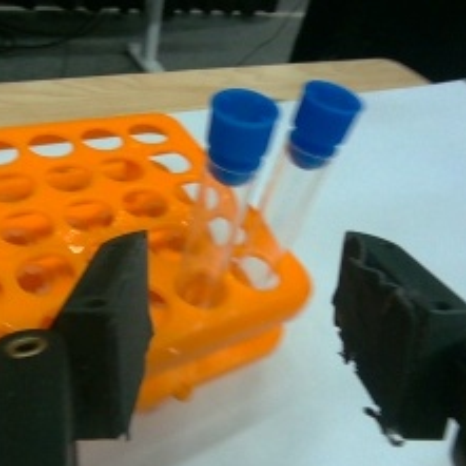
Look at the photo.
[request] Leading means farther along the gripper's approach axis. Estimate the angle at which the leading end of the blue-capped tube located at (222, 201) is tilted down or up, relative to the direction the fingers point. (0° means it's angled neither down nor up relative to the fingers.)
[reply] down by 56°
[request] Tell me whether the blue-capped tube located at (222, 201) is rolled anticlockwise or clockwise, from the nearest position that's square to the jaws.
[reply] clockwise
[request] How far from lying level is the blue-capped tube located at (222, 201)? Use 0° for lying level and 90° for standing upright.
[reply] 83°
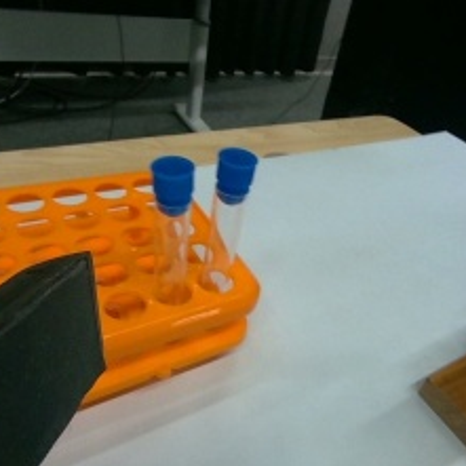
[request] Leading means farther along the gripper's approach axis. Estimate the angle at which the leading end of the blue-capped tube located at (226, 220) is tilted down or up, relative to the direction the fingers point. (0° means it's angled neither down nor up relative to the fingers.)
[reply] down by 66°
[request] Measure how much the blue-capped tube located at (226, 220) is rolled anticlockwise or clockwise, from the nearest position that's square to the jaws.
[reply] clockwise by 14°
